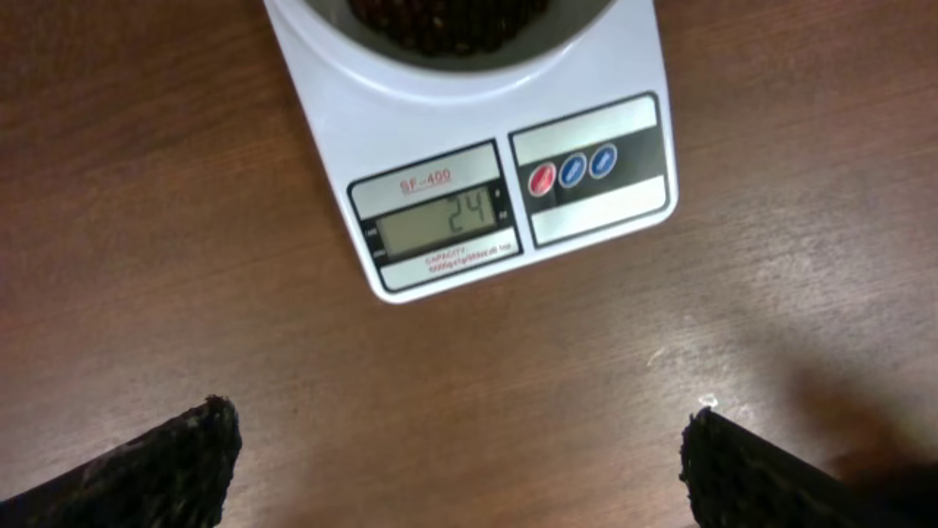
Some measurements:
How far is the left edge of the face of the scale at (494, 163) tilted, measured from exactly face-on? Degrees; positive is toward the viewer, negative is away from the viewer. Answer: 10
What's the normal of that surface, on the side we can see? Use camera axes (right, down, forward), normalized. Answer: x=0.12, y=0.33, z=-0.94
